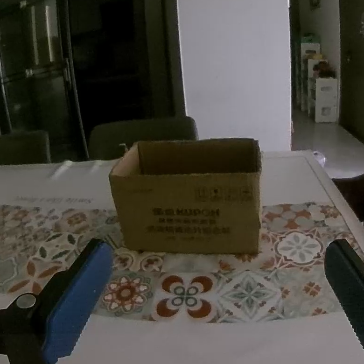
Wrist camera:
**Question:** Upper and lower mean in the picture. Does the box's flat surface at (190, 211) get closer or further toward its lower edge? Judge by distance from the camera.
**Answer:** further

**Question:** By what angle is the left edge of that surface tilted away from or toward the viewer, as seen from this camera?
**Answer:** 12 deg away

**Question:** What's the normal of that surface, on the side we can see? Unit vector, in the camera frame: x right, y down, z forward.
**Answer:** x=-0.20, y=0.48, z=-0.85

